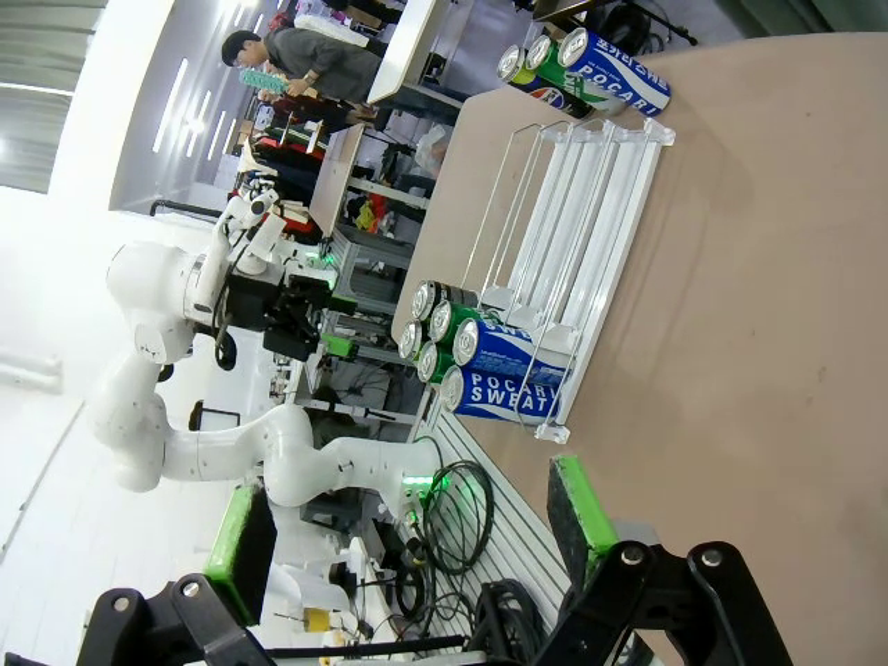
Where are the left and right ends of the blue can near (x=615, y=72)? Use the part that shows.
(x=562, y=42) and (x=666, y=105)

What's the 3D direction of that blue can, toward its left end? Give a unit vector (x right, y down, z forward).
(-0.90, -0.21, -0.39)

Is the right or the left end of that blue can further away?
Right

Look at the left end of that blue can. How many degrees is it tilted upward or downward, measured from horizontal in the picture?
32 deg up

